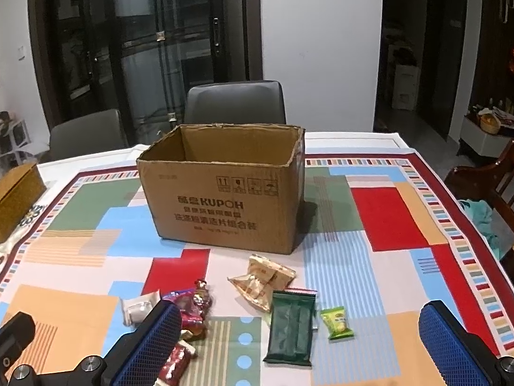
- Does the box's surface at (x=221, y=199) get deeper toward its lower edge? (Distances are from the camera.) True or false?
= true
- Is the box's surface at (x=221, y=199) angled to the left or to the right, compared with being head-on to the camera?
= left
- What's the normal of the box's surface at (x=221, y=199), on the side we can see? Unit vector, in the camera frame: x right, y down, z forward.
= (-0.27, 0.54, -0.79)
